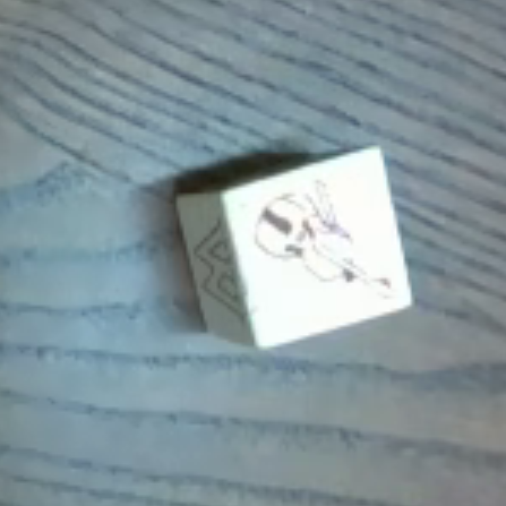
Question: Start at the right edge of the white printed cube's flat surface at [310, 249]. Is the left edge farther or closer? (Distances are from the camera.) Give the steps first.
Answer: Normal (right, down, forward): (0.33, 0.05, -0.94)
Result: Closer.

